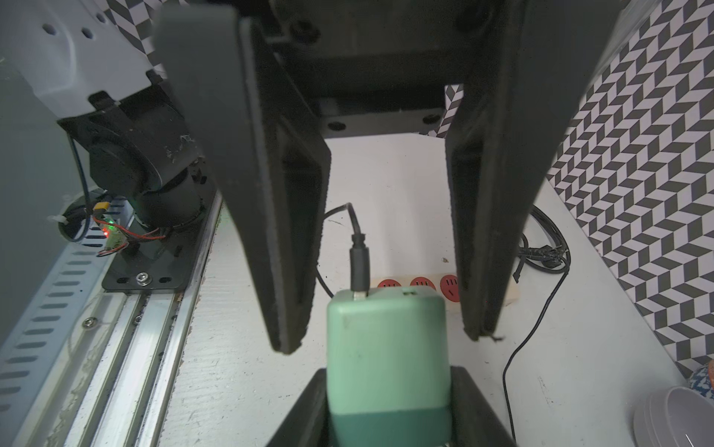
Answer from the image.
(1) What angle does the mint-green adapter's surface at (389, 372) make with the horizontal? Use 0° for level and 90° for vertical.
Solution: 34°
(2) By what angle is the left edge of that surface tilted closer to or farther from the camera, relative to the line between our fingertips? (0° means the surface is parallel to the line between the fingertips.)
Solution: 1° closer to the camera
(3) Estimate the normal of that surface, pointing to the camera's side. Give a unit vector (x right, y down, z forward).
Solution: [-0.04, -0.15, -0.99]
